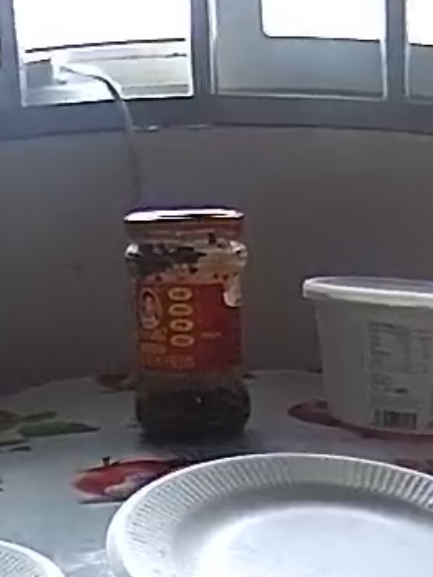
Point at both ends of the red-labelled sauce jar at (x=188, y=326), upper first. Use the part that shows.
(x=185, y=206) and (x=189, y=448)
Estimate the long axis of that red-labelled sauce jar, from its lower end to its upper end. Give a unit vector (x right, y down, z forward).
(0.00, -0.99, -0.12)
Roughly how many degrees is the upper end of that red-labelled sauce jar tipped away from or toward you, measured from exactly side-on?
9 deg toward me
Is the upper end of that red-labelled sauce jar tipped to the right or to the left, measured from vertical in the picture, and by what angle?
1 deg to the left
